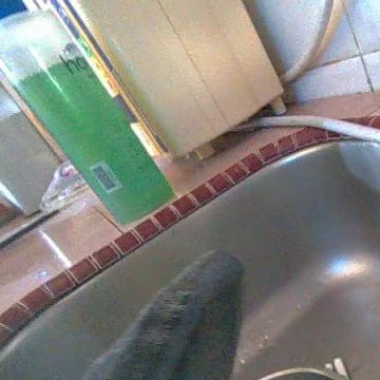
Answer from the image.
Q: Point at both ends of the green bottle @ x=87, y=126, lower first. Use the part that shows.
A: x=147, y=213 and x=10, y=16
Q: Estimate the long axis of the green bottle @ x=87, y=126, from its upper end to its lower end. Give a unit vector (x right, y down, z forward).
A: (0.49, 0.85, 0.19)
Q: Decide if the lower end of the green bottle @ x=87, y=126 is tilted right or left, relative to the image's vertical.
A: right
